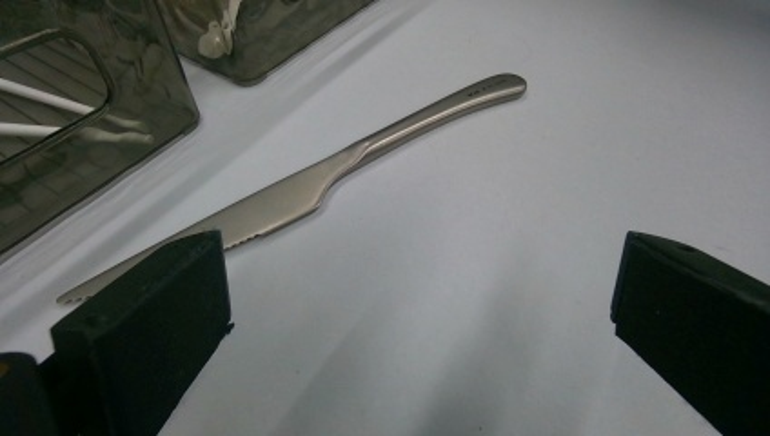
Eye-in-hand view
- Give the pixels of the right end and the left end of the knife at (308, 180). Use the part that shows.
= (522, 74) and (60, 305)
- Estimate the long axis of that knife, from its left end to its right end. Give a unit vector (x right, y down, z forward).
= x=0.79, y=-0.47, z=0.39
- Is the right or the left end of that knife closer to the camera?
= The left end.
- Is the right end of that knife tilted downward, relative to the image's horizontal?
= No.
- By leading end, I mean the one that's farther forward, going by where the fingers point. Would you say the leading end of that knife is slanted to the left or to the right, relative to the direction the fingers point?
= To the right.
